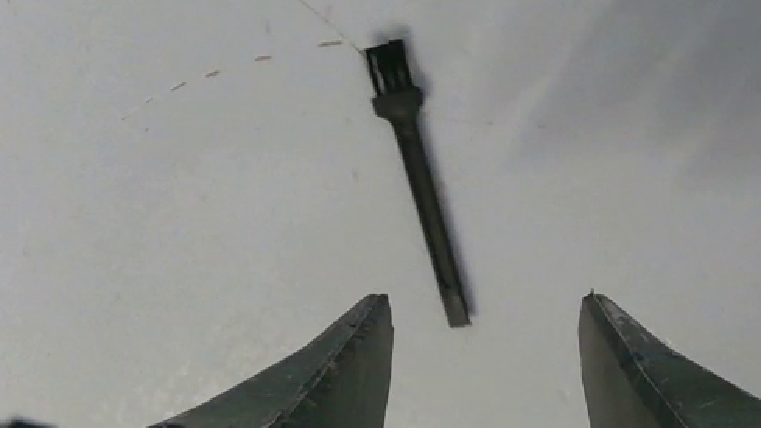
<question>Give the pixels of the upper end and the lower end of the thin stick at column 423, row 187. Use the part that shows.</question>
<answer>column 382, row 42 and column 463, row 327</answer>
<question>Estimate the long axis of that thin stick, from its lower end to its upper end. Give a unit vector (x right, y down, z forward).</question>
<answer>[-0.28, -0.94, -0.21]</answer>
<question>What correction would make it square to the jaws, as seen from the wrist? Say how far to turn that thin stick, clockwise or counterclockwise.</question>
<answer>Turn it 17 degrees clockwise.</answer>
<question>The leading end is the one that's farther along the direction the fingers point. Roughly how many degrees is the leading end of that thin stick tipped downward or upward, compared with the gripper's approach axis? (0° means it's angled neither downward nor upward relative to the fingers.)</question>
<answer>56 degrees upward.</answer>
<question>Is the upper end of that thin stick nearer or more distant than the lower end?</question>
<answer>Nearer.</answer>
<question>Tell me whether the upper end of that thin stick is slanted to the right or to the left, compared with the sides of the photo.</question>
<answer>To the left.</answer>
